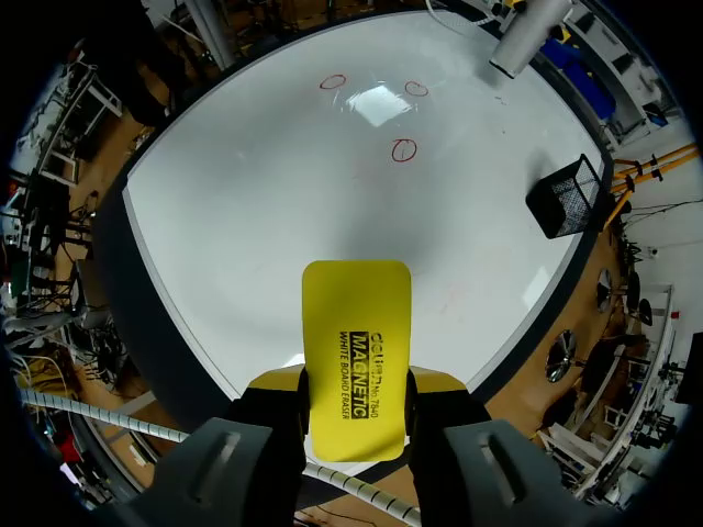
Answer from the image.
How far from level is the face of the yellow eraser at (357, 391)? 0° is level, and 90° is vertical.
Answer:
3°
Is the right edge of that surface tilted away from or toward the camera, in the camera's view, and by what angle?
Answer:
2° away
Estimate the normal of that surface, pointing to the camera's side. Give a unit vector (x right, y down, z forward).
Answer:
x=0.00, y=-0.12, z=-0.99
